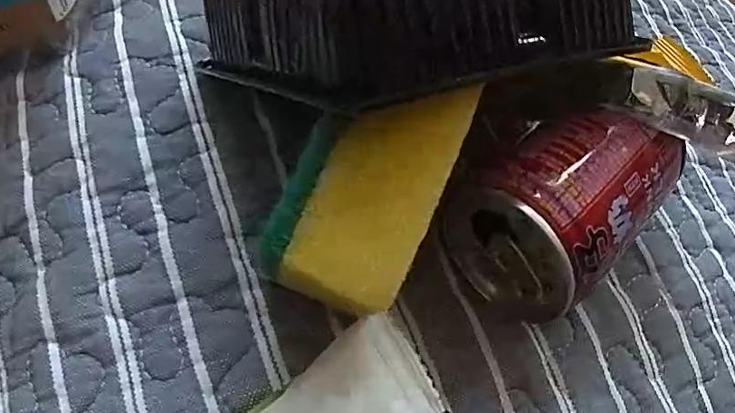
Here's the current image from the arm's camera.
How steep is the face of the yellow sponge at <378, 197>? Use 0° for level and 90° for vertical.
22°.
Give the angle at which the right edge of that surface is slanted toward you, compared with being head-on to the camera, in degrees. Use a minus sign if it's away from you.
-13
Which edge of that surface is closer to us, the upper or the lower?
Lower.
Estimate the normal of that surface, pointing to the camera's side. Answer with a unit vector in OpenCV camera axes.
(0.20, -0.15, -0.97)
